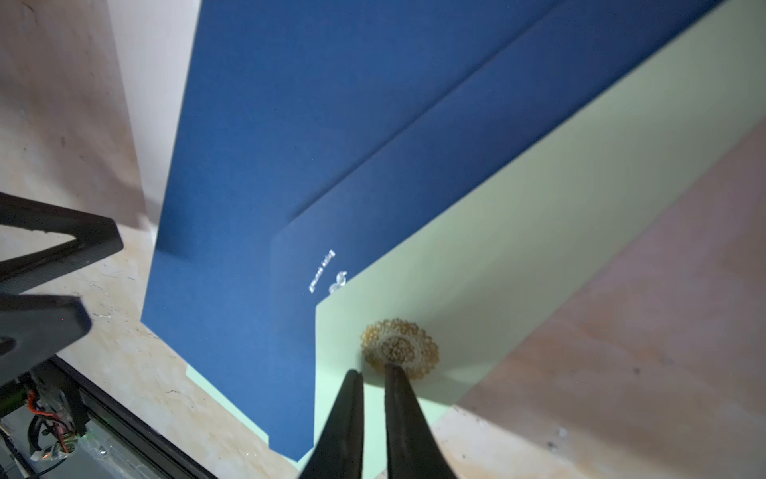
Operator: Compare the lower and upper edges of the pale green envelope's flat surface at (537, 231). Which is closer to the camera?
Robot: The upper edge
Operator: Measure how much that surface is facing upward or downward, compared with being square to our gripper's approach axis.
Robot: Upward by 4 degrees
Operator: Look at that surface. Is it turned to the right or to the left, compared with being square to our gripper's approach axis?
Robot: To the left
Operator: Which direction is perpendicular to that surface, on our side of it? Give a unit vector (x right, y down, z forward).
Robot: (-0.24, 0.39, -0.89)
